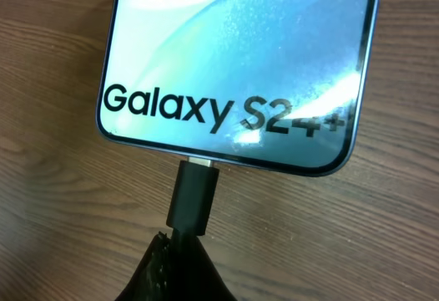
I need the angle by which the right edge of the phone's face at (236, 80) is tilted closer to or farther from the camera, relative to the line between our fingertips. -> closer by 13°
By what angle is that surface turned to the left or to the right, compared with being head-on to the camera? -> left by 3°
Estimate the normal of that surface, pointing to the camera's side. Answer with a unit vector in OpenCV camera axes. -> x=-0.10, y=-0.01, z=-0.99
